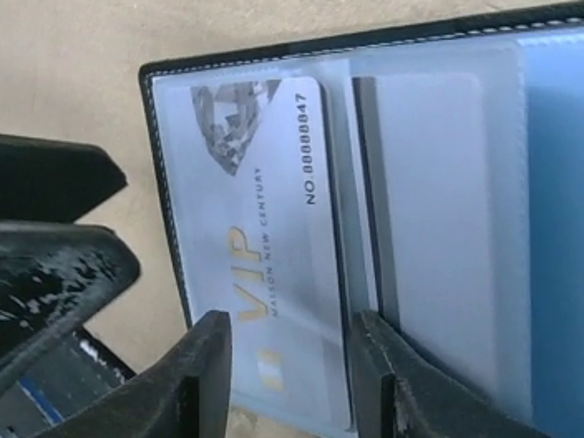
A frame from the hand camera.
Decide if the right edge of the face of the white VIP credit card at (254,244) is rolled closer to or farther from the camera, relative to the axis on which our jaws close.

Closer to the camera

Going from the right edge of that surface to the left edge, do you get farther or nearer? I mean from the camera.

Farther

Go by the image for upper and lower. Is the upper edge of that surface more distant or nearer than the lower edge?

Nearer

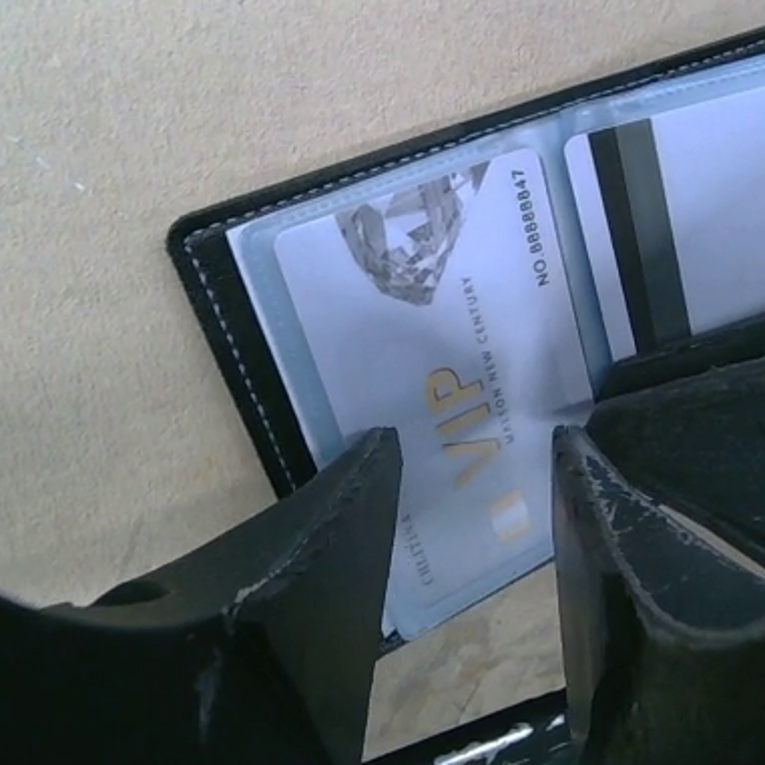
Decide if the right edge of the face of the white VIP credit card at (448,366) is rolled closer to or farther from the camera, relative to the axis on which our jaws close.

Farther from the camera

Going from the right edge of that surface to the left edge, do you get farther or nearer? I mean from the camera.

Nearer

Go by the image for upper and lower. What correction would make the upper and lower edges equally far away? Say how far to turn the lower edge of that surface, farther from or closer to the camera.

Turn it closer to the camera by 20°

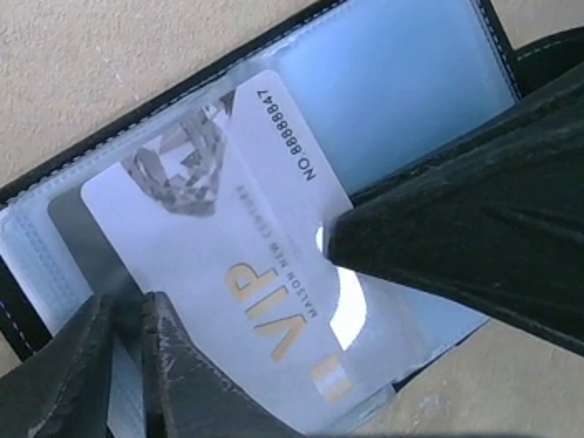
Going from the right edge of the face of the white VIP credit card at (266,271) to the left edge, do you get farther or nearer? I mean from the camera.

Nearer

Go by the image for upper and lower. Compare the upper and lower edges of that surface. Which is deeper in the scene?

The lower edge

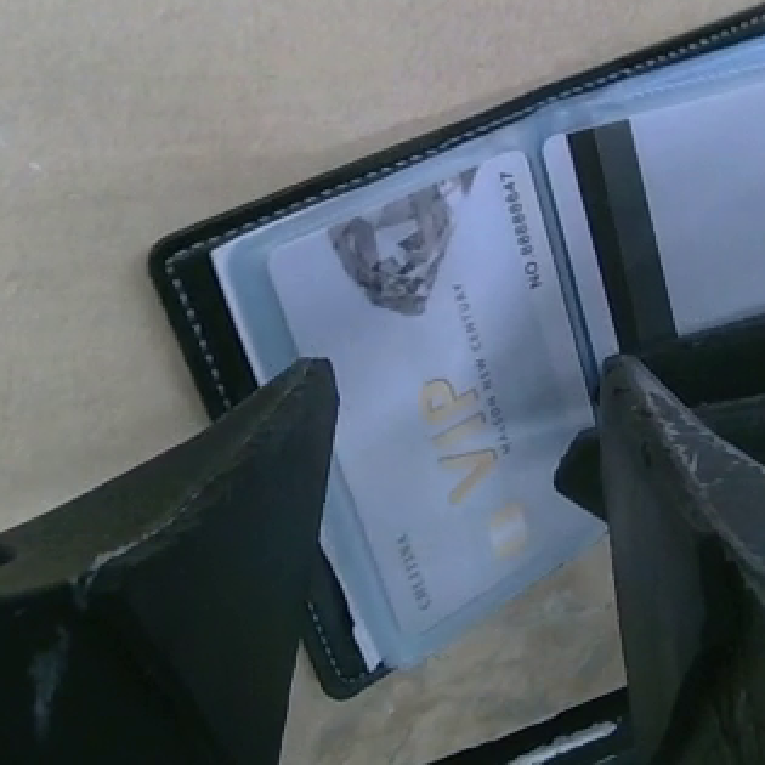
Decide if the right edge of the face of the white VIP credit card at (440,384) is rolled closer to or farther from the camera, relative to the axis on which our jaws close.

Farther from the camera

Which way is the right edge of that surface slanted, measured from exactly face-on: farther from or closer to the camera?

Farther from the camera

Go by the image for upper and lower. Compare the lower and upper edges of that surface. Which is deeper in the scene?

The lower edge

